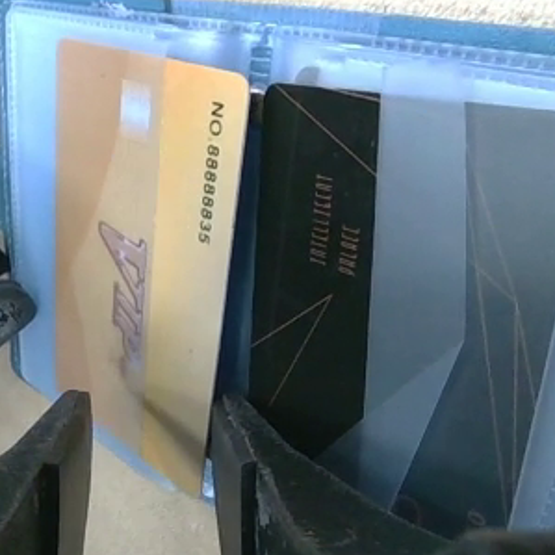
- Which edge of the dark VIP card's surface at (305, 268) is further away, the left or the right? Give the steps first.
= Normal (right, down, forward): (-0.63, 0.19, -0.75)
Result: left
